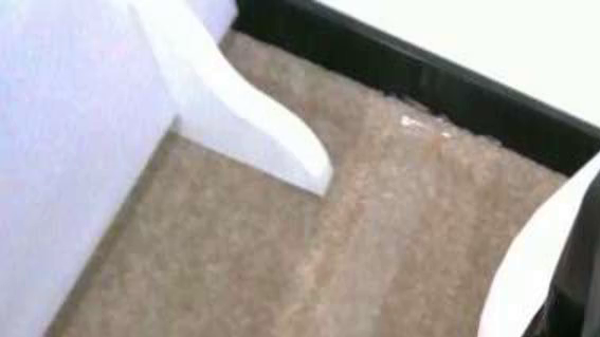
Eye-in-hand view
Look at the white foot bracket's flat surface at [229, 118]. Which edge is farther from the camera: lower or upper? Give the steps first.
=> Normal (right, down, forward): (-0.46, 0.67, -0.59)
Result: Lower
